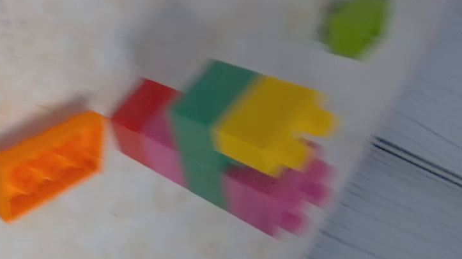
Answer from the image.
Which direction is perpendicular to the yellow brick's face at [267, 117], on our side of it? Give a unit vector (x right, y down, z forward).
(-0.11, -0.68, -0.72)
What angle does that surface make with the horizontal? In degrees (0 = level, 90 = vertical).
82 deg
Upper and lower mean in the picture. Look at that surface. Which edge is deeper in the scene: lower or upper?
upper
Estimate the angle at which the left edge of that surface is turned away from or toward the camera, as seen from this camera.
away by 7 deg
